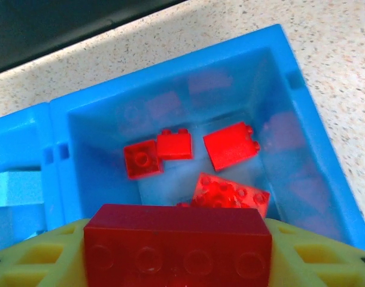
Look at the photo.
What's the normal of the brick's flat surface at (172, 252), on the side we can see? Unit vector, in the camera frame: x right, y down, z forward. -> x=-0.03, y=0.07, z=-1.00
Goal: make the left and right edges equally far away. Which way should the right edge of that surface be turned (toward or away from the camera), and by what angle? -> Turn it away from the camera by 5°
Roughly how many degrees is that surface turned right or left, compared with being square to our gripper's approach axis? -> Left by 4°
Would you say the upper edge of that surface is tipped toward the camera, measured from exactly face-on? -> Yes
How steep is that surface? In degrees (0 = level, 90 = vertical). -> 18°
